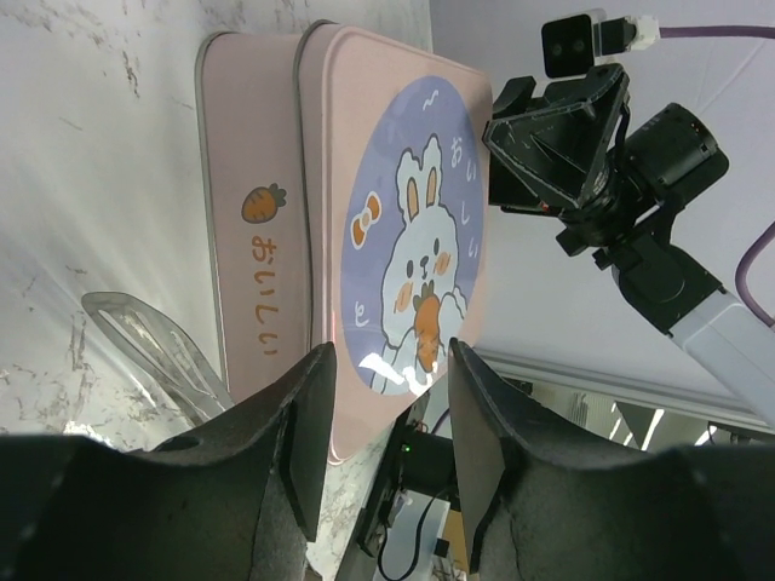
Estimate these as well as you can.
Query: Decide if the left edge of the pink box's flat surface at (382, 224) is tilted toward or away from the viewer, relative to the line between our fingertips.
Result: toward the viewer
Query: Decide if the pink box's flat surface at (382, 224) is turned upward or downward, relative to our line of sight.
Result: downward
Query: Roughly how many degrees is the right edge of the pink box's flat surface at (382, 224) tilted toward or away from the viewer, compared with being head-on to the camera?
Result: 60 degrees away from the viewer
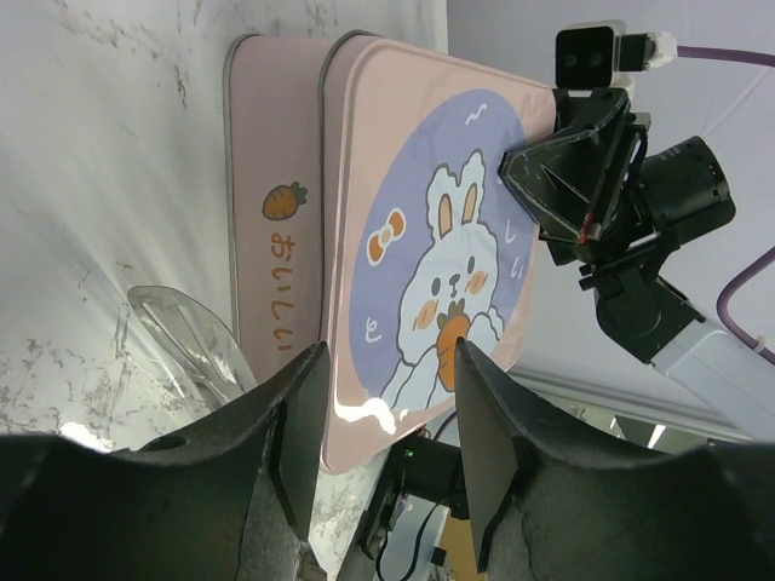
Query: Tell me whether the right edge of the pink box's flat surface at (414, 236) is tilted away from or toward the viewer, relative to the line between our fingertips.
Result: away from the viewer
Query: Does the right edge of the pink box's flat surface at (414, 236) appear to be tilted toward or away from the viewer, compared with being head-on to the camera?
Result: away from the viewer
